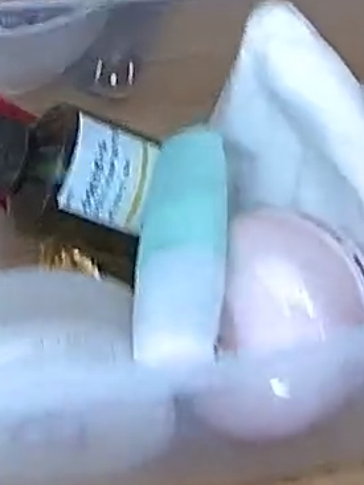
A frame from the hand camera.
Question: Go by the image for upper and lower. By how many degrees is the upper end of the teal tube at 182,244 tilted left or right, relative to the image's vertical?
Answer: 7 degrees right.

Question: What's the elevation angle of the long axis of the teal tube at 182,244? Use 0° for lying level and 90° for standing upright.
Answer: 5 degrees.

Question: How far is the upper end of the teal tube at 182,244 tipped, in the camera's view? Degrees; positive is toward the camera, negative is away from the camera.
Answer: -37

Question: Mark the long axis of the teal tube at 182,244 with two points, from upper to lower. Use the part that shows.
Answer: 196,124 and 168,364

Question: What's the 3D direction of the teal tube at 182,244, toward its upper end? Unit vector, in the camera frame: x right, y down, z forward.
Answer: (0.09, -0.80, 0.60)

